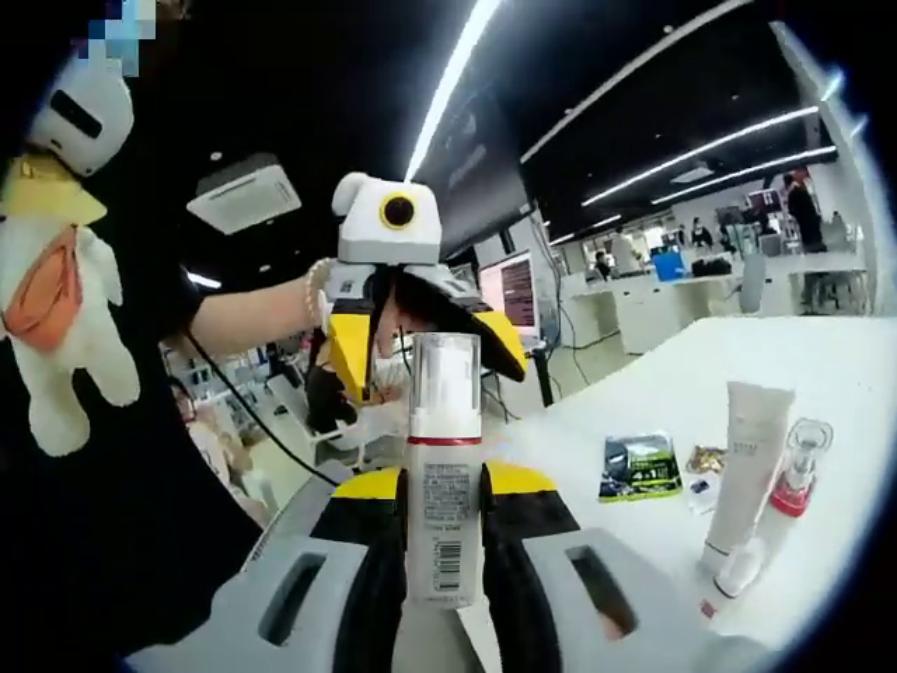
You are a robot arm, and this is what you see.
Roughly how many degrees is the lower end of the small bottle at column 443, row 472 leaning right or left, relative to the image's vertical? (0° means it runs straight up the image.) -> Left by 1 deg.
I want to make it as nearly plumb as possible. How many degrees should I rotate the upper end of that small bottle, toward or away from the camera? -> Turn it toward the camera by 11 deg.
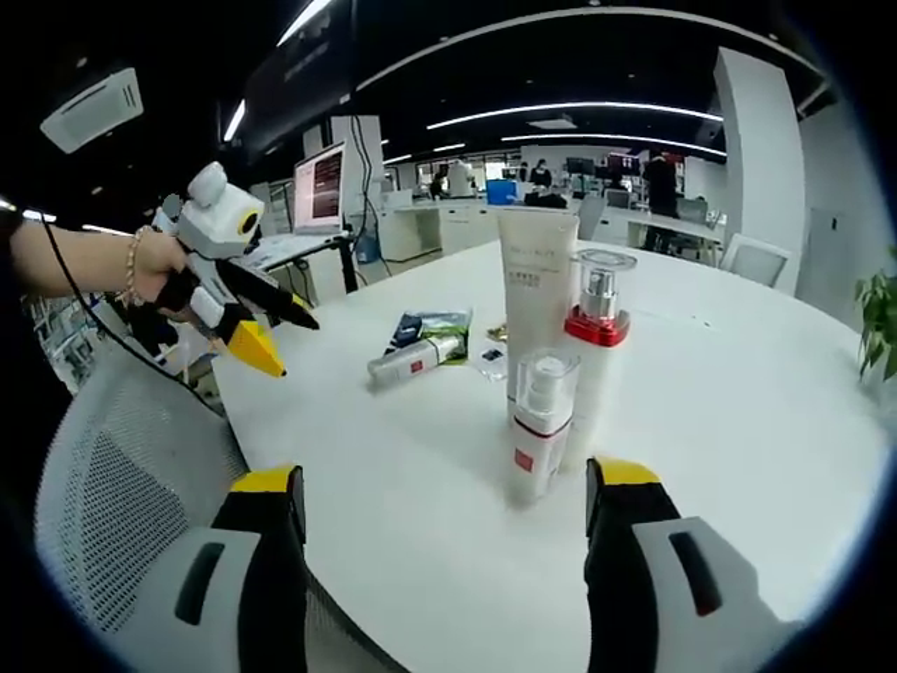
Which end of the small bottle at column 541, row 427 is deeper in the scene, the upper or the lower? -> The lower end.
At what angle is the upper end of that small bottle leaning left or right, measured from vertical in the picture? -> Right by 10 deg.
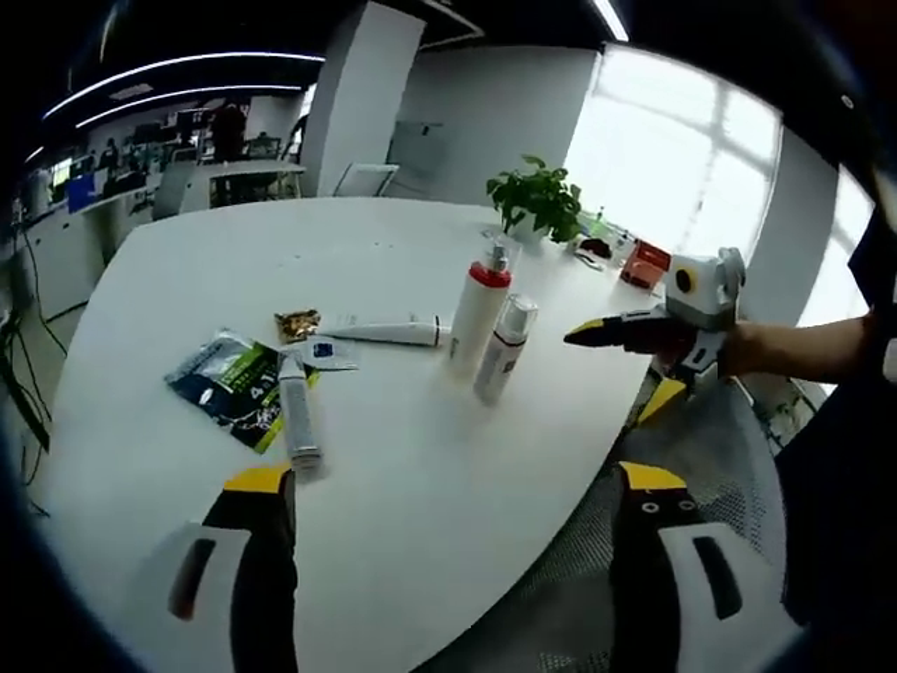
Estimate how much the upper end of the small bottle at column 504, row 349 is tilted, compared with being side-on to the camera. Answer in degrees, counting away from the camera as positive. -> -30
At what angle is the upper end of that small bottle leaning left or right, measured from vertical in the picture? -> Right by 22 deg.
